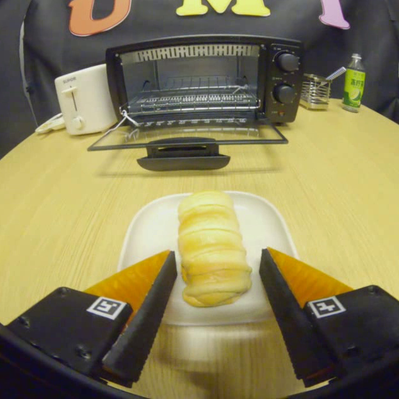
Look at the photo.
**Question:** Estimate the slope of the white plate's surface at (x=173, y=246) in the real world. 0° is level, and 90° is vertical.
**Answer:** 0°.

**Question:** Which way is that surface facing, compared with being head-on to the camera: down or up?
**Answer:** Up.

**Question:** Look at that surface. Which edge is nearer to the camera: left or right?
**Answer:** The right edge.

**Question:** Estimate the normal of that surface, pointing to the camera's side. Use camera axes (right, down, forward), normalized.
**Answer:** [-0.07, -0.69, -0.72]

